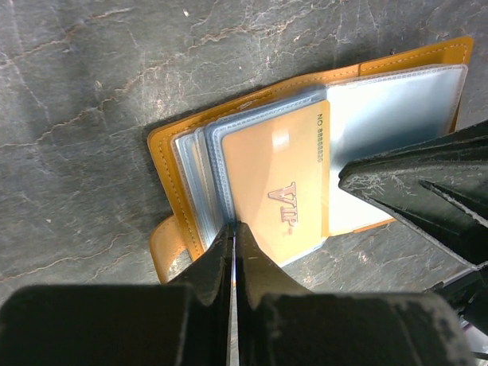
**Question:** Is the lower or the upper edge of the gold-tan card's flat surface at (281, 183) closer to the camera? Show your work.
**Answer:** Normal (right, down, forward): [0.43, 0.42, -0.80]
Result: The upper edge.

